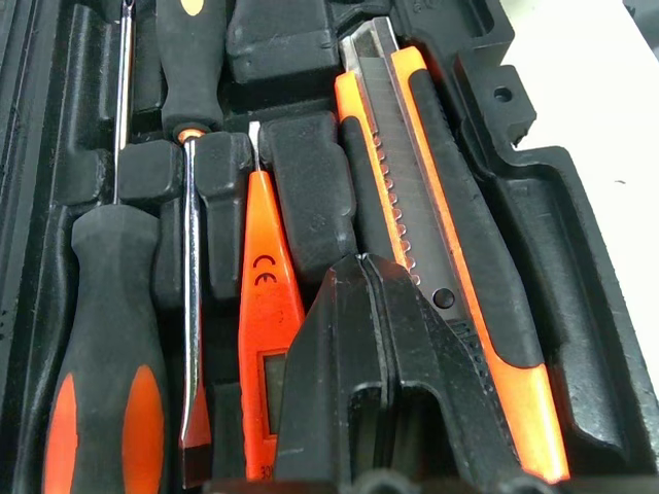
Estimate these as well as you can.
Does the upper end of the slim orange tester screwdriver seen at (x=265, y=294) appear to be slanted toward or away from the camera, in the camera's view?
Away
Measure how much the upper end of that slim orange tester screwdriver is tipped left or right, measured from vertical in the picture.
0°
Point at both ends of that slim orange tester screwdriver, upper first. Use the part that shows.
(x=265, y=123) and (x=264, y=479)
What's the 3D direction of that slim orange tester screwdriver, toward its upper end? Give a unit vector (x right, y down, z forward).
(-0.05, -0.93, 0.37)
